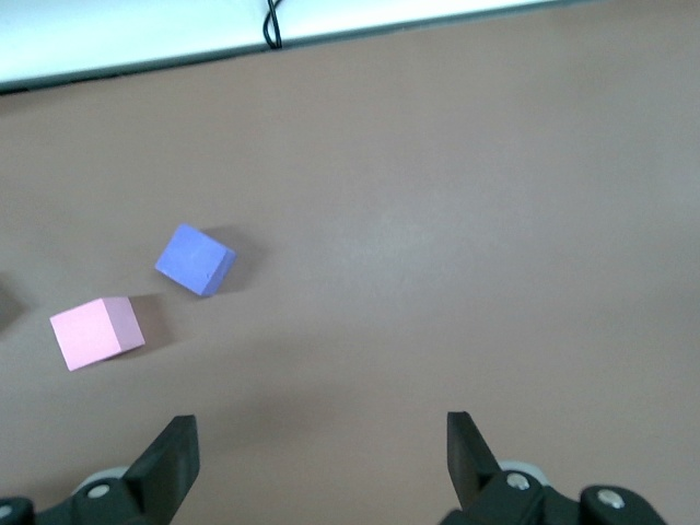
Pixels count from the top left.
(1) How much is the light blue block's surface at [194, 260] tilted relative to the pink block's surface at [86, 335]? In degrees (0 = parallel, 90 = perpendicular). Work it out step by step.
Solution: Normal (right, down, forward): x=0.04, y=-0.02, z=-1.00
Other normal: x=0.02, y=-0.03, z=-1.00
Result: 2°
